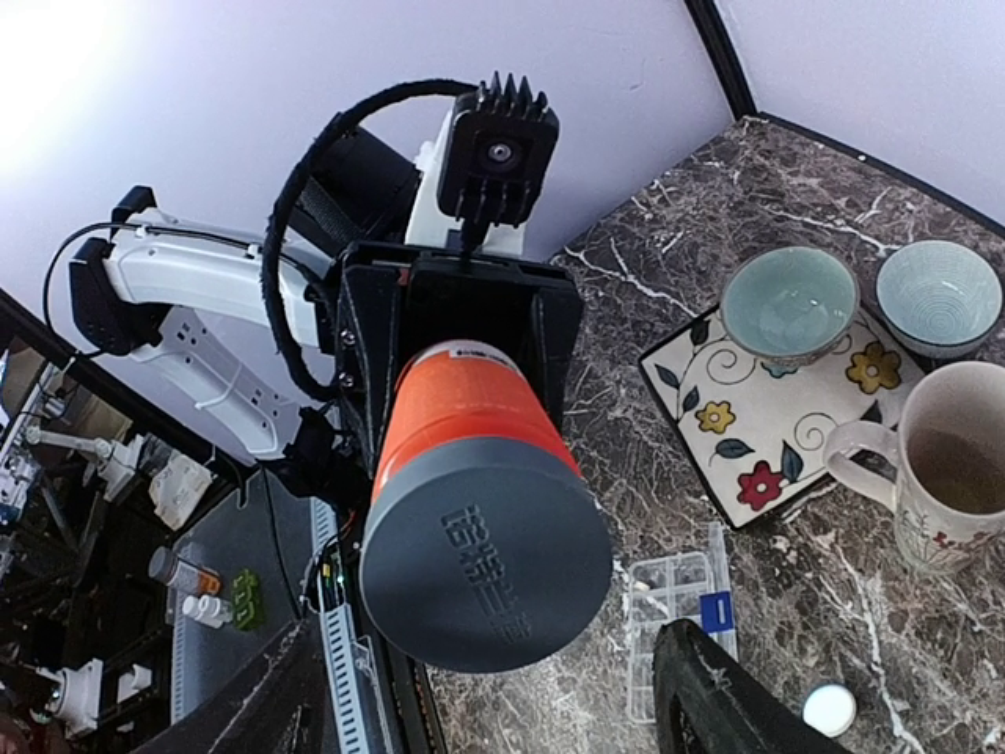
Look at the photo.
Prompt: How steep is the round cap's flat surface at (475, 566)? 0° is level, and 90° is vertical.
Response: 63 degrees.

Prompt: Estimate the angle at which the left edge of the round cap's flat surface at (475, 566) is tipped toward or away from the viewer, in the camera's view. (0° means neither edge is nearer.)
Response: 4 degrees toward the viewer.

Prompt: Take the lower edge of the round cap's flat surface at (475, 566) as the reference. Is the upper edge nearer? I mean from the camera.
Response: Yes.

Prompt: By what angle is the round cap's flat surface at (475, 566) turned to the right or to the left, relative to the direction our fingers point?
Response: 5 degrees to the right.

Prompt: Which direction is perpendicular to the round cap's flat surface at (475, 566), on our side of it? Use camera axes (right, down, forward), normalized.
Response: x=0.10, y=0.22, z=-0.97

